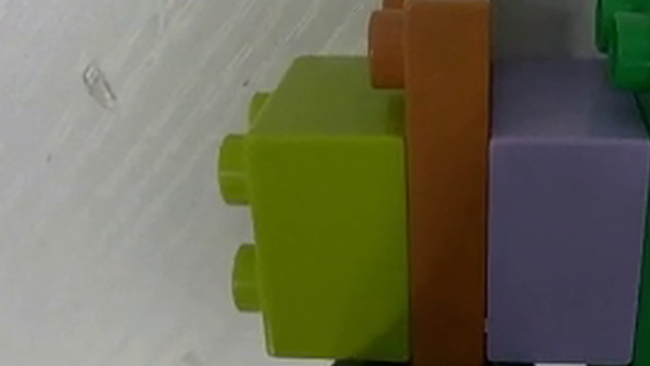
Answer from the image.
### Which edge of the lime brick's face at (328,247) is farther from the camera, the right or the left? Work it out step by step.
Normal (right, down, forward): x=-0.20, y=0.38, z=-0.90
Result: The left edge

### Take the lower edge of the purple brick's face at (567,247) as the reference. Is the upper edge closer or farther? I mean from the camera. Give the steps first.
Normal (right, down, forward): x=-0.16, y=0.39, z=-0.91
Result: Closer

